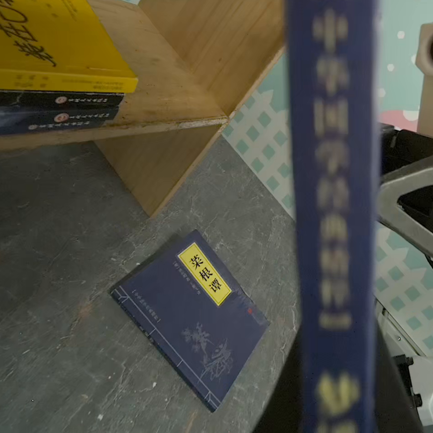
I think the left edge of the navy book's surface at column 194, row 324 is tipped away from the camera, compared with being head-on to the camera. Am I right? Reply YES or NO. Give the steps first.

Normal (right, down, forward): x=0.47, y=-0.50, z=-0.73
Result: NO

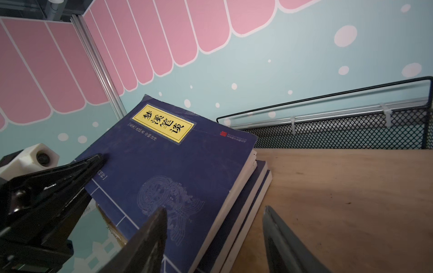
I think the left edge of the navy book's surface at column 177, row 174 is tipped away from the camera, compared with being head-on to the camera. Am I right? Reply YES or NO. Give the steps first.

Normal (right, down, forward): x=-0.13, y=-0.60, z=-0.79
Result: YES

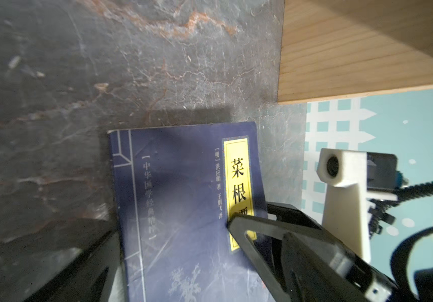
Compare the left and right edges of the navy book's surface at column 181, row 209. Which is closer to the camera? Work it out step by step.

Normal (right, down, forward): x=0.69, y=0.02, z=-0.72
Result: left

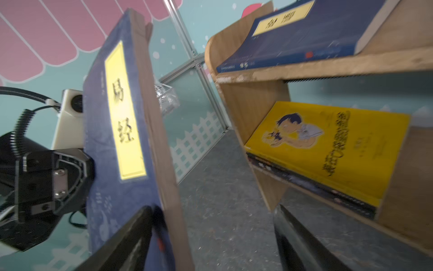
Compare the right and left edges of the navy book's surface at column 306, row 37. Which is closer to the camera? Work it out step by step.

Normal (right, down, forward): x=-0.52, y=-0.64, z=-0.57
Result: right

